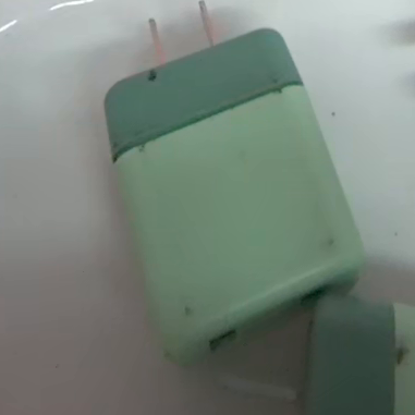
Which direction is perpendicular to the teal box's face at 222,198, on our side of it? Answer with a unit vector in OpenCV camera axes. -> (-0.09, -0.18, -0.98)
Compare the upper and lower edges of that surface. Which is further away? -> upper
